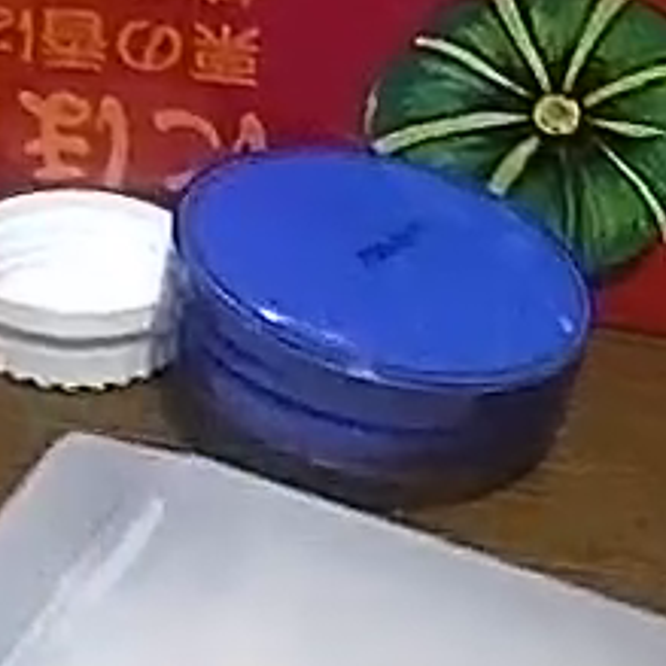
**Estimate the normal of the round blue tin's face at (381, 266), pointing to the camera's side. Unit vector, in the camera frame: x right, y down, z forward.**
(0.21, -0.81, -0.55)

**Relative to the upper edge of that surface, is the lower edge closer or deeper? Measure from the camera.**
Closer

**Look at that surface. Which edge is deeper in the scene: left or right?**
The right edge

